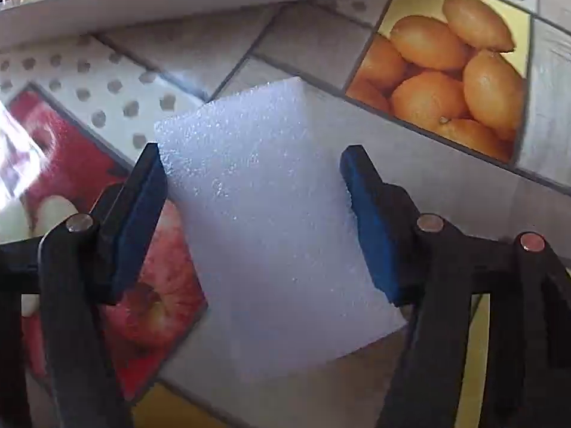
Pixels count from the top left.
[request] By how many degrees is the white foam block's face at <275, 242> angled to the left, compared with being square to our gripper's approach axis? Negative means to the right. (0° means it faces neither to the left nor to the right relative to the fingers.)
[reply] 8
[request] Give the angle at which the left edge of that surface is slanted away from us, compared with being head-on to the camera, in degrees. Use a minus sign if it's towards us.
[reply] 2
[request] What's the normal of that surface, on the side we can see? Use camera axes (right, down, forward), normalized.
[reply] (-0.02, -0.06, -1.00)
